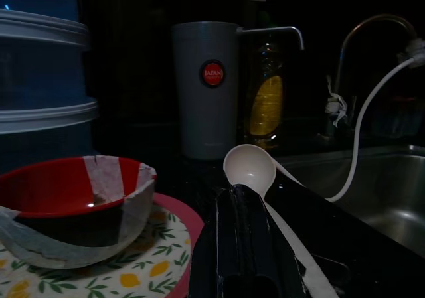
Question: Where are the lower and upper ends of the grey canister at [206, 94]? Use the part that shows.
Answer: [211, 159] and [201, 21]

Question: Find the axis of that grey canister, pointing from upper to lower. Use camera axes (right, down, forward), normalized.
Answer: [0.06, 0.95, 0.32]

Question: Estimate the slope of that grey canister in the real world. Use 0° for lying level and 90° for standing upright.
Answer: 82°

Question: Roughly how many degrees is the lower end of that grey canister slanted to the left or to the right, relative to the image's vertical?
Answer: right by 4°

